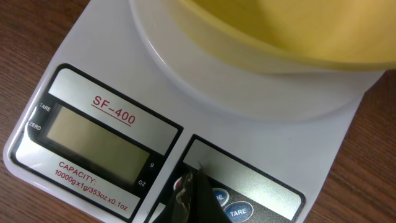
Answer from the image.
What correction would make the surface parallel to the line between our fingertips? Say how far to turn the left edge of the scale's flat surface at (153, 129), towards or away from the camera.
turn it away from the camera by 2°
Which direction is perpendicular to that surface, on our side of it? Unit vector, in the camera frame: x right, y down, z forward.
x=0.03, y=0.02, z=-1.00
